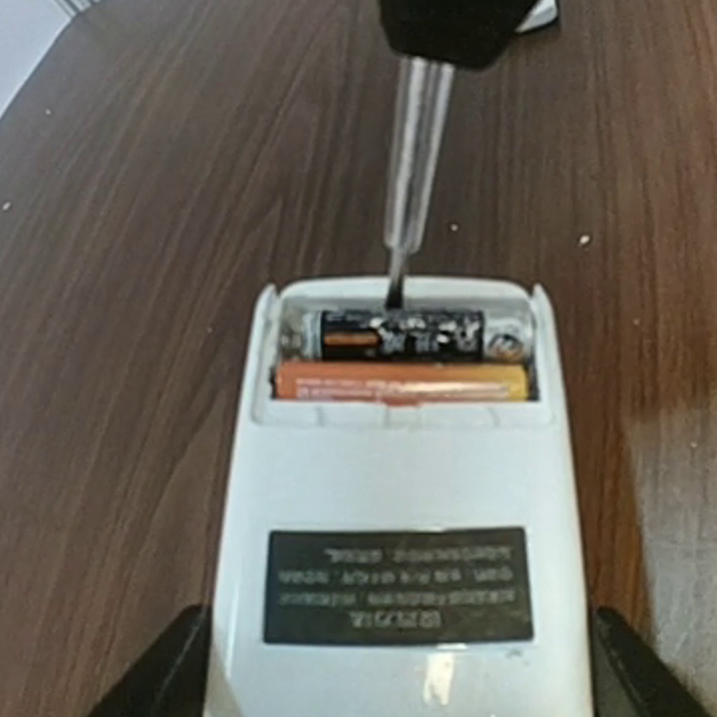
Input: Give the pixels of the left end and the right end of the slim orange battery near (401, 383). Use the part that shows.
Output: (275, 378) and (527, 385)
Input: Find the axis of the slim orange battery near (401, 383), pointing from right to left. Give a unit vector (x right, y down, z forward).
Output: x=-1.00, y=-0.03, z=0.07
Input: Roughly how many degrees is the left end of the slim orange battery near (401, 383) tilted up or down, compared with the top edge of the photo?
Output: 2 degrees up
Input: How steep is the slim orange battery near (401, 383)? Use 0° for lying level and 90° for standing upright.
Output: 26 degrees
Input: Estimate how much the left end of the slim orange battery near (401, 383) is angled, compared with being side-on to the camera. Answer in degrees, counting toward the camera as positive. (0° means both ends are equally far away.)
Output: 0
